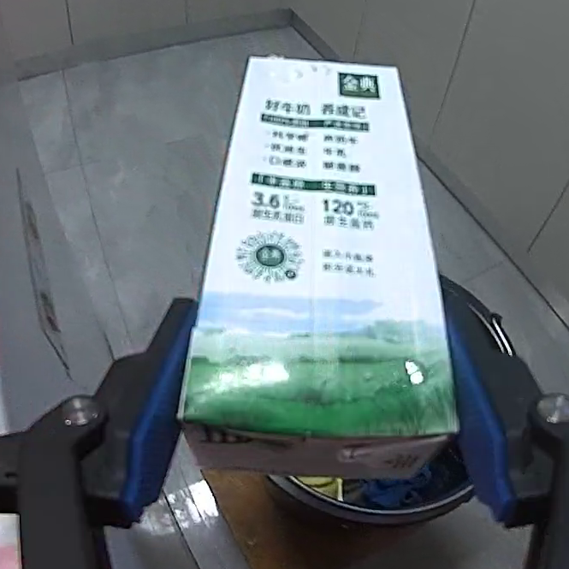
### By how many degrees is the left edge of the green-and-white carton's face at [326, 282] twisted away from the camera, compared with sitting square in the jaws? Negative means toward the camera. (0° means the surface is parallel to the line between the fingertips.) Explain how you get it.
Normal (right, down, forward): (0.06, -0.58, -0.81)
Line between the fingertips: (1.00, 0.01, -0.04)
Result: -5

